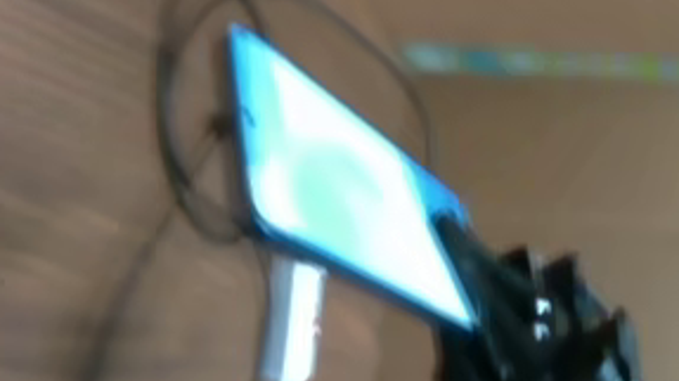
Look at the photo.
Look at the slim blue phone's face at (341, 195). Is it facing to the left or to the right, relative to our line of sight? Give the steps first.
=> Normal (right, down, forward): x=0.81, y=-0.42, z=-0.41
Result: to the right
